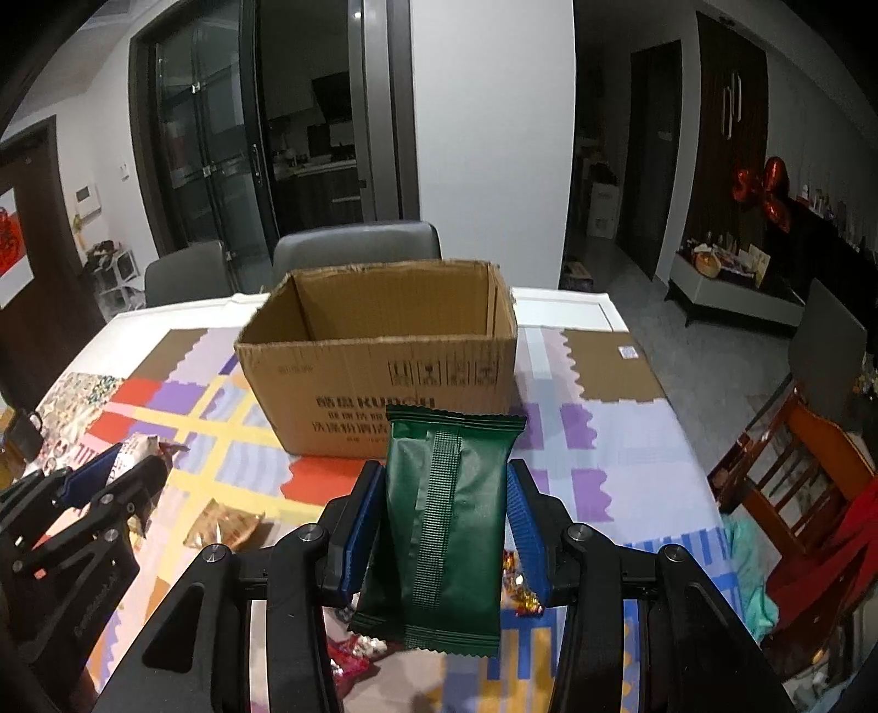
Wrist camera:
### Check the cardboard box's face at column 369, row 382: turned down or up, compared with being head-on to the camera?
down

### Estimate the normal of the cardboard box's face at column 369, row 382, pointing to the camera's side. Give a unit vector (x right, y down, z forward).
x=-0.03, y=0.62, z=-0.78

